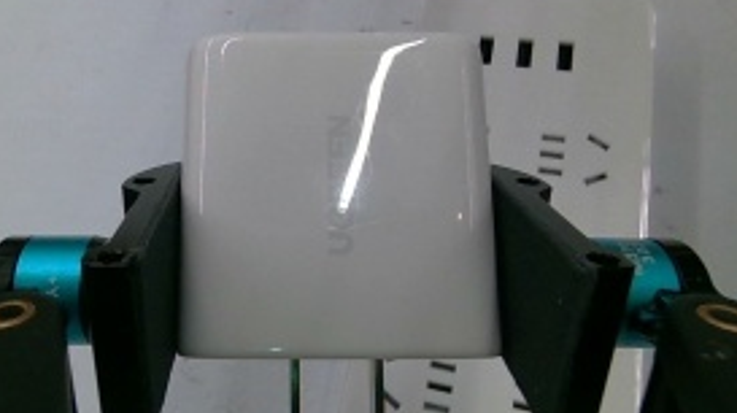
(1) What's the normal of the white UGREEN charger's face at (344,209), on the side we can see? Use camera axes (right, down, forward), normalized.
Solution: (0.10, -0.13, -0.99)
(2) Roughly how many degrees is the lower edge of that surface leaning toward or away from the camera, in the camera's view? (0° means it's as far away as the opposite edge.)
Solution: toward by 7°
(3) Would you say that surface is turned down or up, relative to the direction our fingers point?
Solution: up
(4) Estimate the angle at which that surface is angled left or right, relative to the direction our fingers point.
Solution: left by 3°
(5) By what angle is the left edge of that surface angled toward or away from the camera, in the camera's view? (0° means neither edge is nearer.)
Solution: toward by 4°
